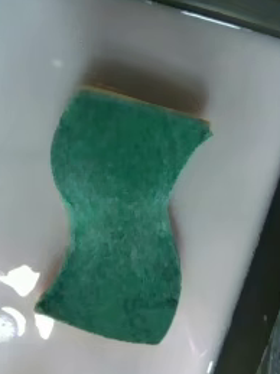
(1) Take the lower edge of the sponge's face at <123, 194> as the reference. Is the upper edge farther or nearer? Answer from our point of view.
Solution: Nearer.
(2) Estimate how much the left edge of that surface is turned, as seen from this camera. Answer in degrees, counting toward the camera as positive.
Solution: 2
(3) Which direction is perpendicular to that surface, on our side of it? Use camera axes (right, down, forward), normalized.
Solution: [0.07, 0.25, -0.96]
